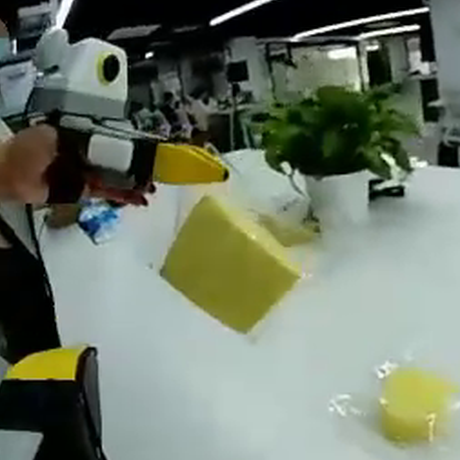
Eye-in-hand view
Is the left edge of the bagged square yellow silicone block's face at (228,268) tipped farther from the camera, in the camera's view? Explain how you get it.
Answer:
Normal (right, down, forward): [-0.32, 0.06, -0.95]
Result: Yes.
